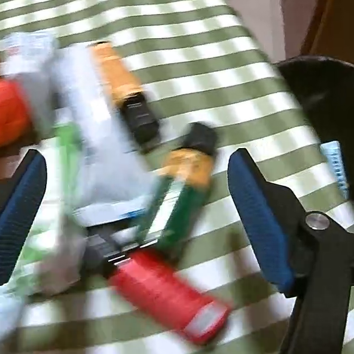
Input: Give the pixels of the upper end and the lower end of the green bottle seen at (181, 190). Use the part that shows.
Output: (205, 125) and (155, 255)
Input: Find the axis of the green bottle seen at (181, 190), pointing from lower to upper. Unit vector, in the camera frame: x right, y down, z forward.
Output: [0.33, -0.87, 0.35]
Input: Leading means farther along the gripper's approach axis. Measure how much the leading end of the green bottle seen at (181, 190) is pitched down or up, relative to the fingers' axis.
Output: 37° up
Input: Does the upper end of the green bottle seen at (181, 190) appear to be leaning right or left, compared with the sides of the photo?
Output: right
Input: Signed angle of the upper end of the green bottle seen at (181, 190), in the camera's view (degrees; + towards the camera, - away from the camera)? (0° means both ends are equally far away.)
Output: -19
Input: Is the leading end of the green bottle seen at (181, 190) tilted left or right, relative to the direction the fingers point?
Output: right
